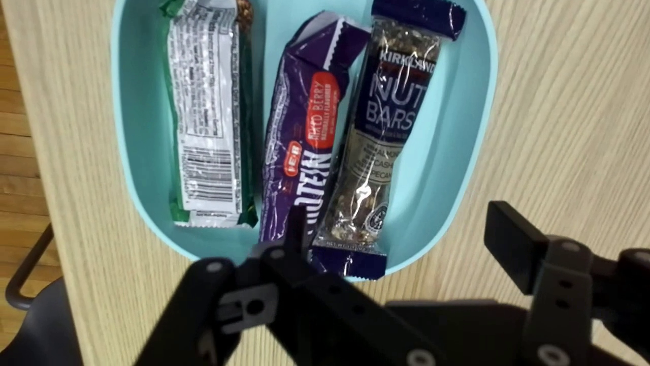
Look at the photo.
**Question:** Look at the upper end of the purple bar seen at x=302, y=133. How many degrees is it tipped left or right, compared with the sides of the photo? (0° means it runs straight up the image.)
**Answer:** 11° right

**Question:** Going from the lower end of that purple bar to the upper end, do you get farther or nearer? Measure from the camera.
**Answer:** Nearer

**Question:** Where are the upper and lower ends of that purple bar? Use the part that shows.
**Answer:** x=325, y=9 and x=280, y=248

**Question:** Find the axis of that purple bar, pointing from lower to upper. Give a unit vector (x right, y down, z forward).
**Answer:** [0.20, -0.87, -0.46]

